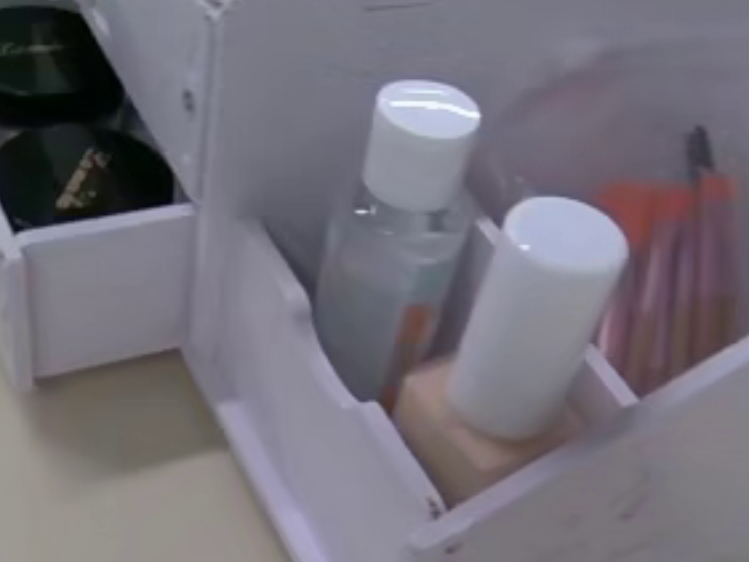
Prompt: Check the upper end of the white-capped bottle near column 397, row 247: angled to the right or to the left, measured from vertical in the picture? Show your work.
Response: Ends: upper column 445, row 85; lower column 353, row 396
Result: Right

